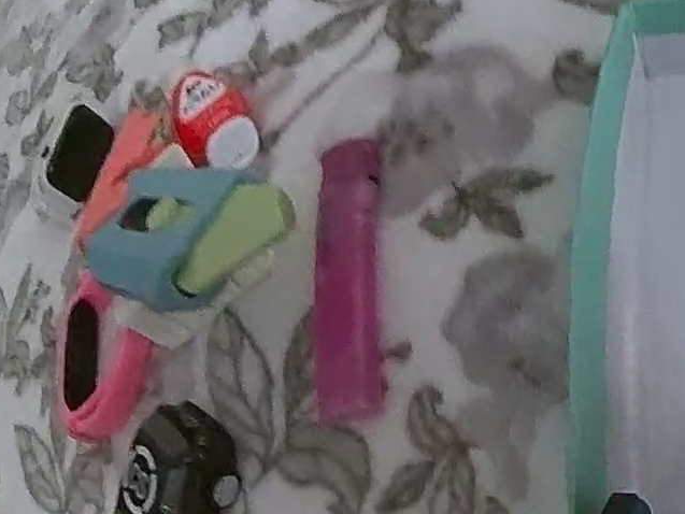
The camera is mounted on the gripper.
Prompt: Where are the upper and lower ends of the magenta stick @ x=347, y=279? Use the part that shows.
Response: x=352, y=136 and x=355, y=422

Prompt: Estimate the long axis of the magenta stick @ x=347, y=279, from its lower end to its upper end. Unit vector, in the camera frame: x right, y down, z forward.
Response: (-0.01, -0.92, 0.39)

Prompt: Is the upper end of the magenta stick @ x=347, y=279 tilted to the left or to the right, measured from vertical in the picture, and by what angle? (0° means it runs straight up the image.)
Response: 1° left

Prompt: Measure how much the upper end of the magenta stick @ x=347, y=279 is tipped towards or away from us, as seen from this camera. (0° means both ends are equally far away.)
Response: 22° away

